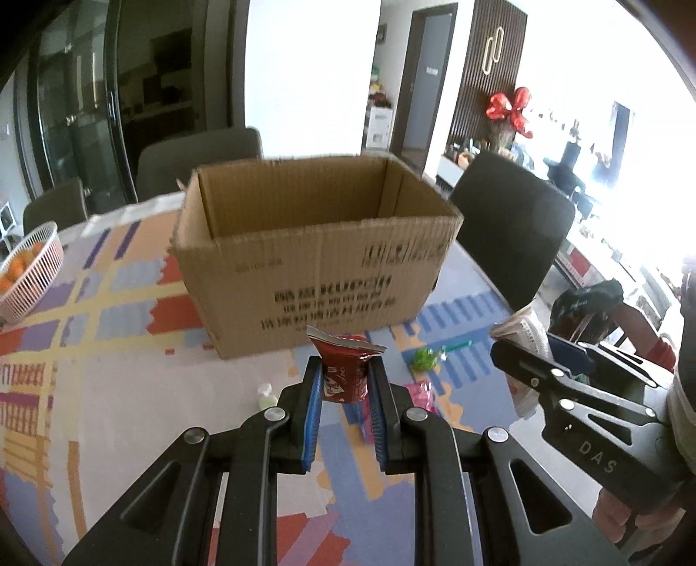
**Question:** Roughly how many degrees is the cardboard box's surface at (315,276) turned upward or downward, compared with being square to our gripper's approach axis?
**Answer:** downward by 36 degrees

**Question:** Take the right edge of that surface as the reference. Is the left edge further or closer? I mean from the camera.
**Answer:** closer

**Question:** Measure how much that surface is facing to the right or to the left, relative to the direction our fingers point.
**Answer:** to the right by 21 degrees

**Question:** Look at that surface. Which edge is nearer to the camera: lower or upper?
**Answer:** the upper edge

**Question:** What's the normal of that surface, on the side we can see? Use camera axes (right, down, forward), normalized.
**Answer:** [0.31, 0.72, -0.63]

